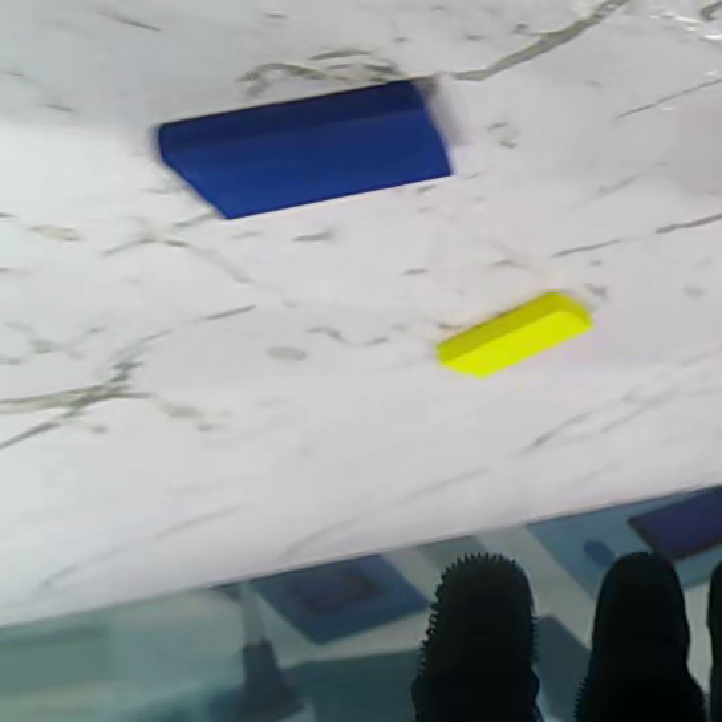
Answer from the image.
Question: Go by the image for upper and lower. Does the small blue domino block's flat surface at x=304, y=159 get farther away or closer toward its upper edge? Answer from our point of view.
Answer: closer

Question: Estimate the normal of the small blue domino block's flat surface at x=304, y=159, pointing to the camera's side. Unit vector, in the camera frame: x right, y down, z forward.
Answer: [0.13, 0.88, -0.45]

